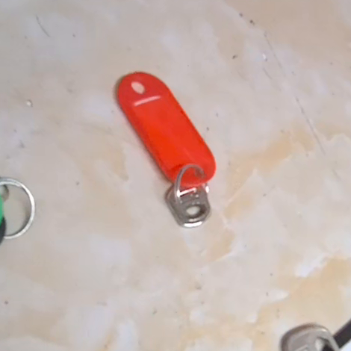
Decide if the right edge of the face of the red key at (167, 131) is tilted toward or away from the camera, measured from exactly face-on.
Away from the camera.
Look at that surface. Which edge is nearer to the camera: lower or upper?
The lower edge.
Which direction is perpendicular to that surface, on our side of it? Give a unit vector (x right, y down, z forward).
[0.30, -0.53, -0.79]
